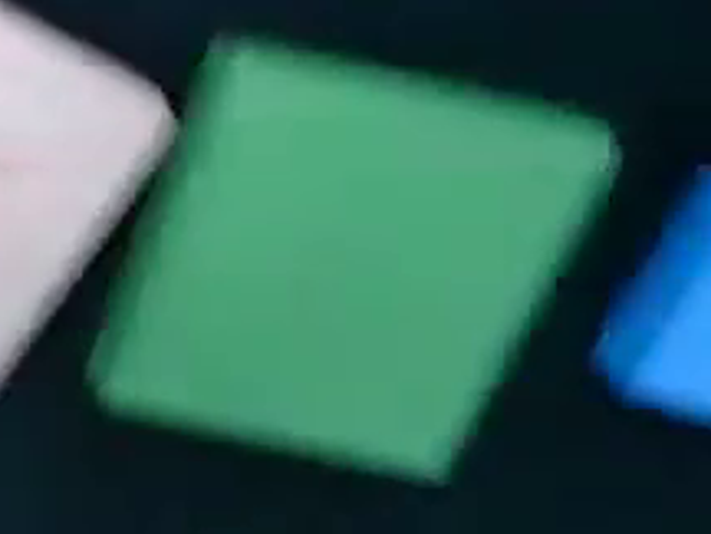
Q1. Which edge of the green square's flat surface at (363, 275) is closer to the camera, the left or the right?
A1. Left.

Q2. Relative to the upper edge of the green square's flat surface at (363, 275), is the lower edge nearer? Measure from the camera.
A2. No.

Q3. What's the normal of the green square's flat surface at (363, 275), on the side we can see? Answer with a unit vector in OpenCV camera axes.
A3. [0.33, 0.37, -0.87]

